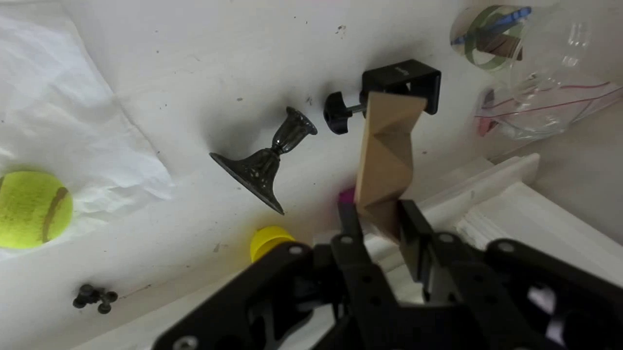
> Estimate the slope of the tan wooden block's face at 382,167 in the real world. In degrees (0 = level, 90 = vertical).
31 degrees
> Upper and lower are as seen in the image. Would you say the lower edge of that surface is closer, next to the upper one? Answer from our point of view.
no
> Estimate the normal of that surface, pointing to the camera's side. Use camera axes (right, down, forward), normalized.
x=0.03, y=0.19, z=-0.98
